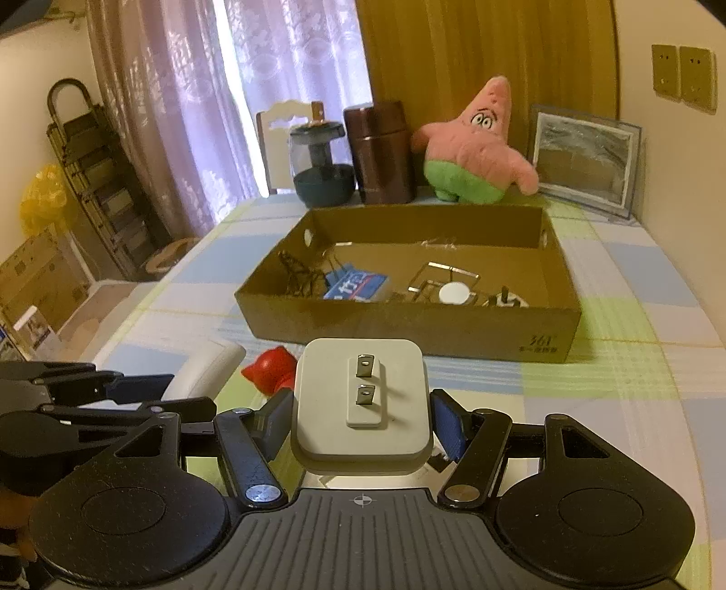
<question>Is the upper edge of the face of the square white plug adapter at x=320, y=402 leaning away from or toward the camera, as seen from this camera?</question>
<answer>Away from the camera</answer>
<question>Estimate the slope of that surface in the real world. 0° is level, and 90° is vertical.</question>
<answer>12 degrees</answer>
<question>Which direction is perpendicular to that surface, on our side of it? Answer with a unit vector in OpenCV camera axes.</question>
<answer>[-0.01, -0.70, -0.72]</answer>
